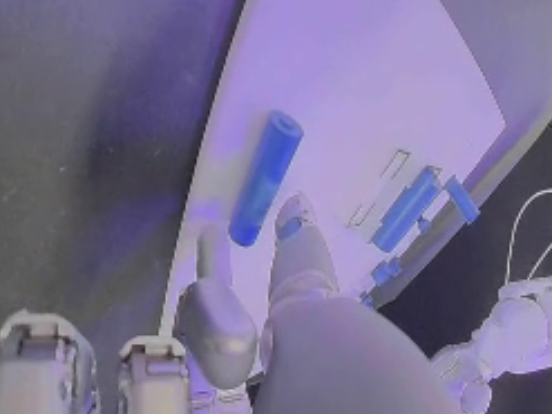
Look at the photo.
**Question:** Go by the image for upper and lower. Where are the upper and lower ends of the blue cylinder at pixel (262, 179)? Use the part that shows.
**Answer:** (290, 116) and (236, 242)

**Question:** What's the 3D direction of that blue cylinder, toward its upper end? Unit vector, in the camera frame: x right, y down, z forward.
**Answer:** [0.43, -0.71, -0.55]

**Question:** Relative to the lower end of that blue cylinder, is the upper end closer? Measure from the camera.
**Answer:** Yes.

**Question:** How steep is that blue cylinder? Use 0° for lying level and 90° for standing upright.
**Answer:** 0°.

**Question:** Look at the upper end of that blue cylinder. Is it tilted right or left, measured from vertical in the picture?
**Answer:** Right.

